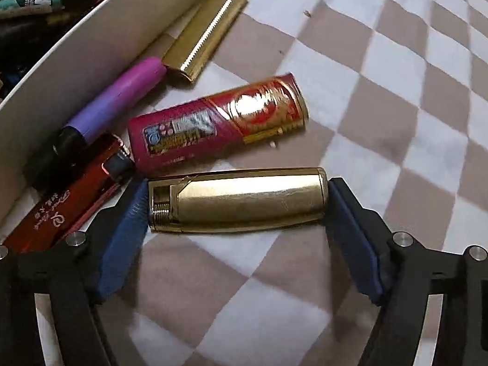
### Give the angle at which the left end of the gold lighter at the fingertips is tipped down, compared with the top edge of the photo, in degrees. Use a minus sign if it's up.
4

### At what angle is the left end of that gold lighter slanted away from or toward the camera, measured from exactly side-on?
1° toward

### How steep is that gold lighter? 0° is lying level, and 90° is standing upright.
2°

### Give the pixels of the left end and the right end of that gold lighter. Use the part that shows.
(147, 206) and (329, 192)

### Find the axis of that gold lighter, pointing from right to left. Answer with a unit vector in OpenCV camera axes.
(-1.00, 0.08, -0.04)

